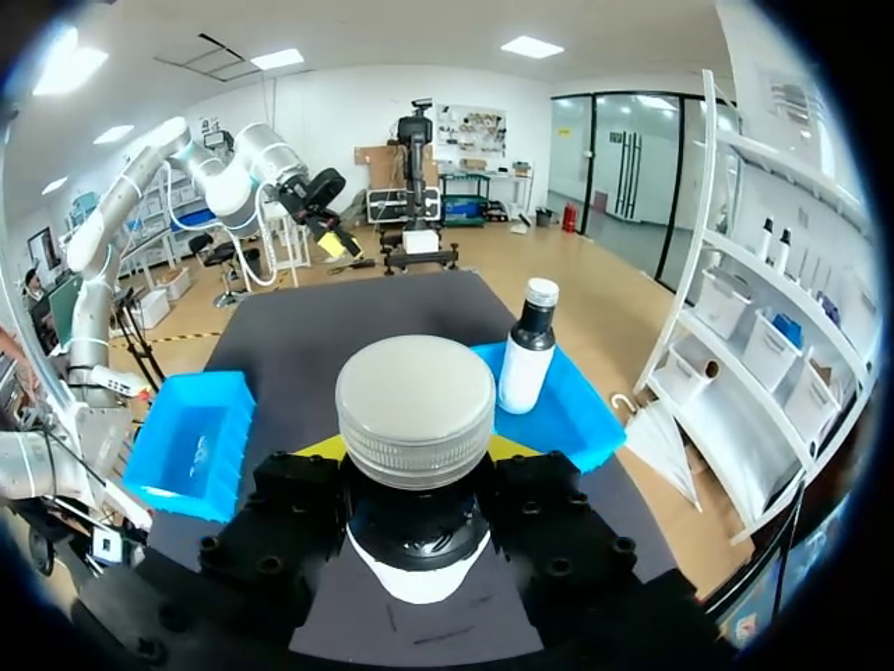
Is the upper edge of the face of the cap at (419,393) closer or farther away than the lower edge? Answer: farther away
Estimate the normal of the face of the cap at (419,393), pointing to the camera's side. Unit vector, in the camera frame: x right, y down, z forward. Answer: [0.04, -0.73, -0.69]
